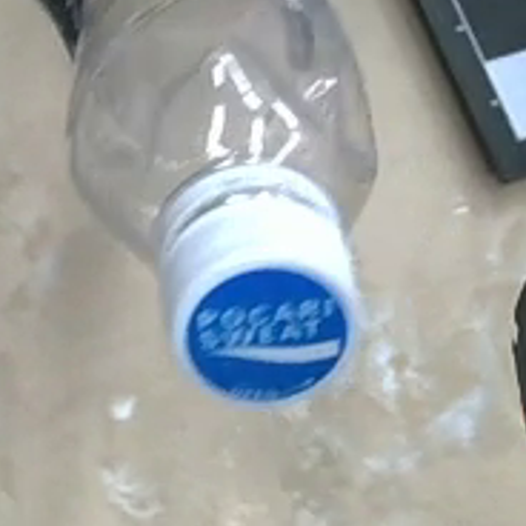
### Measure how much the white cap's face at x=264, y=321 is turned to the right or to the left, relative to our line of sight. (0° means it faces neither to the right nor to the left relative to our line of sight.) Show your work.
Normal (right, down, forward): [0.10, 0.47, -0.88]
Result: To the right by 7 degrees

